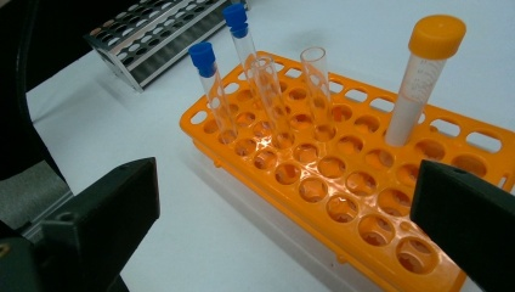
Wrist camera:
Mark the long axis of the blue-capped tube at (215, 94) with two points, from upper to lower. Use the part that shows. (198, 43) and (232, 141)
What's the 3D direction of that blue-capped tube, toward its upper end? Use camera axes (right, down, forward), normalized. [-0.17, -0.69, -0.70]
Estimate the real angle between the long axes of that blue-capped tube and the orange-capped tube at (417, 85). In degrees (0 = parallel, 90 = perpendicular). 10 degrees
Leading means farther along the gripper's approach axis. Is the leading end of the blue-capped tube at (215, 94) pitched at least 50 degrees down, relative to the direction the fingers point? yes
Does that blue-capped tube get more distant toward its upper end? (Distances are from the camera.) no
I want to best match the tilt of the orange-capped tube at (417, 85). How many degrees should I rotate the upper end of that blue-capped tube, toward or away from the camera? turn it 9 degrees toward the camera
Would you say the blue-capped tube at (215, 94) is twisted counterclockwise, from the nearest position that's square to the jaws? yes
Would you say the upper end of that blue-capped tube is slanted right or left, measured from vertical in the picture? left
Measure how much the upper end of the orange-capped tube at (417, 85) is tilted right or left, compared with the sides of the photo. 22 degrees right
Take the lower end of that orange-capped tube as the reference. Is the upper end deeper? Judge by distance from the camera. no
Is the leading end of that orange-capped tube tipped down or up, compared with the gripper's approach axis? down
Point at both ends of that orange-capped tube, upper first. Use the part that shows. (446, 15) and (393, 145)
